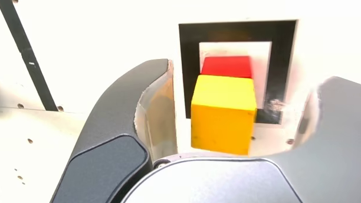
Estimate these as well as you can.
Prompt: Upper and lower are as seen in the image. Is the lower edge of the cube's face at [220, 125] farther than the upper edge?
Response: Yes

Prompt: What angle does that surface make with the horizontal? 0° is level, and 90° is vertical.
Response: 2 degrees

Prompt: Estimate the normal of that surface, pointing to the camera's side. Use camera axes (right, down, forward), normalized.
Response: x=-0.20, y=0.54, z=-0.82

